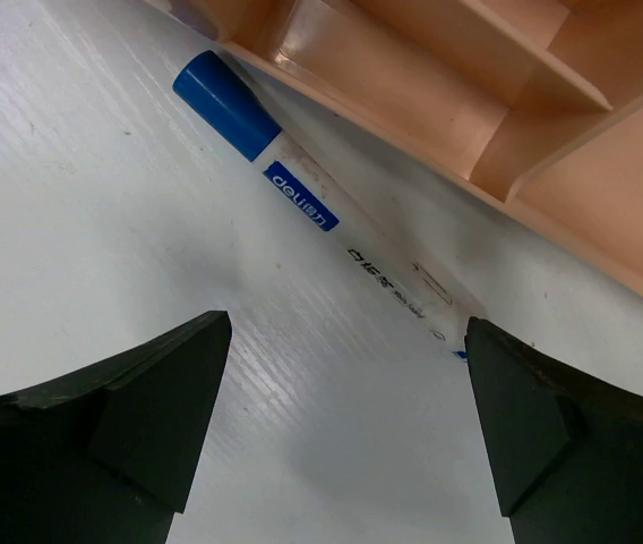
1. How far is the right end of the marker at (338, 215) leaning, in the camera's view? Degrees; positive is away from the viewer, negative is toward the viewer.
15
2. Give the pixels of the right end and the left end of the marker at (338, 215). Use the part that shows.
(474, 350) and (187, 64)
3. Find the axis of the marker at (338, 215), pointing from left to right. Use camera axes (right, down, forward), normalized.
(0.71, 0.65, 0.28)
